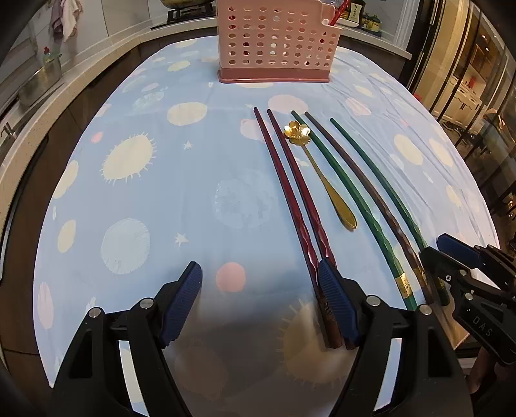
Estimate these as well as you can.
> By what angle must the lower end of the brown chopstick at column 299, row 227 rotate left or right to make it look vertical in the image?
Turn it left by 18°
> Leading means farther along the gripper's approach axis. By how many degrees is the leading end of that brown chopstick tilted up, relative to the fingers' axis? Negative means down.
46
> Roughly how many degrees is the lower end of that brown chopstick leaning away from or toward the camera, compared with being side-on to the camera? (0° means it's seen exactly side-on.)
Toward the camera by 30°
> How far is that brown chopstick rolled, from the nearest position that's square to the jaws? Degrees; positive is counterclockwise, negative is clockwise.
17
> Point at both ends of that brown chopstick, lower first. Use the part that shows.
column 334, row 348 and column 255, row 107
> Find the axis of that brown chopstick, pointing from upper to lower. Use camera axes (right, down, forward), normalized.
x=0.22, y=0.86, z=-0.47
